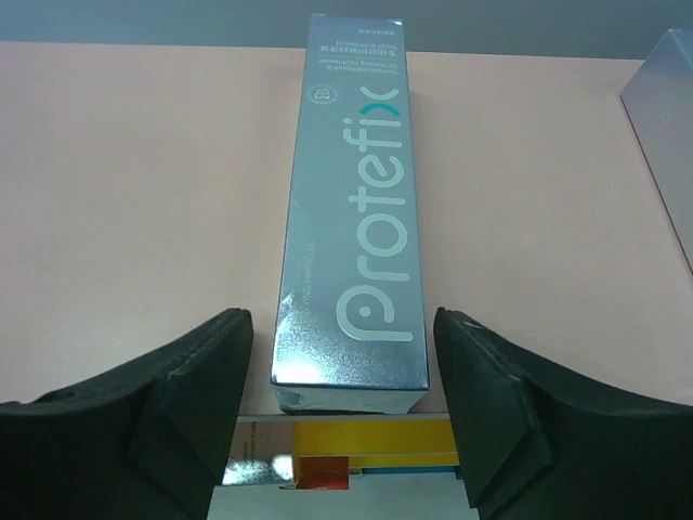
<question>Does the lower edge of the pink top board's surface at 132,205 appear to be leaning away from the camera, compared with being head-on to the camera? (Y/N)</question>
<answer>N</answer>
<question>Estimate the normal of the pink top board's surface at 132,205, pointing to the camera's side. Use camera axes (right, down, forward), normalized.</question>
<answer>x=0.05, y=-0.48, z=-0.88</answer>
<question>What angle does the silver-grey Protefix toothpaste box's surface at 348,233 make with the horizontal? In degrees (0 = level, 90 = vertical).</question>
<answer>1 degree</answer>
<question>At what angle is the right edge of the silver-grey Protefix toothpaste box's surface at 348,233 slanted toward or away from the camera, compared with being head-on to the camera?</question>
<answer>away by 4 degrees</answer>
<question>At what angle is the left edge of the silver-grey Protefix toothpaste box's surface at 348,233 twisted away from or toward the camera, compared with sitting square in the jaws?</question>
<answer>toward by 2 degrees</answer>
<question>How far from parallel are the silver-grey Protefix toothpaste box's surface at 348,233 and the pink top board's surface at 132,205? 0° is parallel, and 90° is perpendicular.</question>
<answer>2 degrees</answer>
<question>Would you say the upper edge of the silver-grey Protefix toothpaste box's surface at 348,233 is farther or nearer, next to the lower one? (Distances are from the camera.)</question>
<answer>farther</answer>
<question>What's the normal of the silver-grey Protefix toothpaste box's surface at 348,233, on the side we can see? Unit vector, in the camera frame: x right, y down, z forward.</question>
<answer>x=0.05, y=-0.51, z=-0.86</answer>
